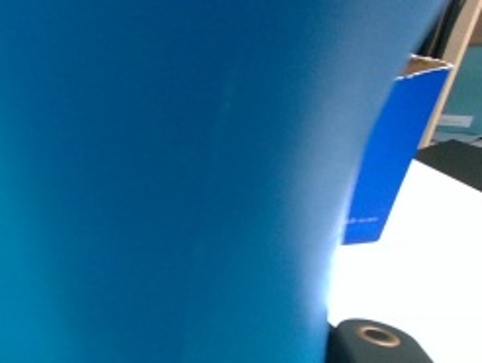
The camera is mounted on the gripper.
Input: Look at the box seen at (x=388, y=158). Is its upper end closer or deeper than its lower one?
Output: Closer.
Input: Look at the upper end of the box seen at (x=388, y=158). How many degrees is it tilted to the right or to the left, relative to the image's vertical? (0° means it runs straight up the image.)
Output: 21° right.
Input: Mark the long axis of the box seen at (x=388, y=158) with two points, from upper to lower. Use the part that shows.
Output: (x=427, y=58) and (x=355, y=245)
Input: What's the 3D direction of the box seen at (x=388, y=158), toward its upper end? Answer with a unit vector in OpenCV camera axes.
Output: (0.13, -0.89, -0.43)
